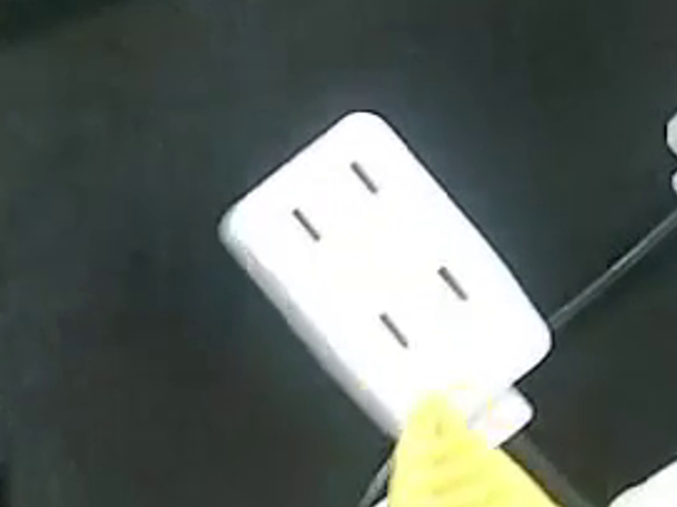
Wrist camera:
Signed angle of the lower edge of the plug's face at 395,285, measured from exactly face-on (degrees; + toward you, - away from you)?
3
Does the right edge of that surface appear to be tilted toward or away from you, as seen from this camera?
Away from me
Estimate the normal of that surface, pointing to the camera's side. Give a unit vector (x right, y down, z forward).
(0.23, -0.08, -0.97)
